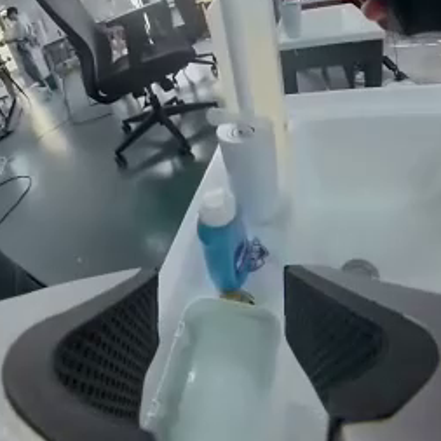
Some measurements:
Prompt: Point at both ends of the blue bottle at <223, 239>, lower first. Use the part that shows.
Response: <233, 293> and <215, 188>

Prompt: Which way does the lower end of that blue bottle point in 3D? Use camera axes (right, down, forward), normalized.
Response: (0.12, 0.72, 0.69)

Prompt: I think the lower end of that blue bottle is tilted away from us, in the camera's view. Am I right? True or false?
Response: true

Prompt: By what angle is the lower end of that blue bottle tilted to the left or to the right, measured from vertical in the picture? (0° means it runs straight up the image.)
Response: 10° right

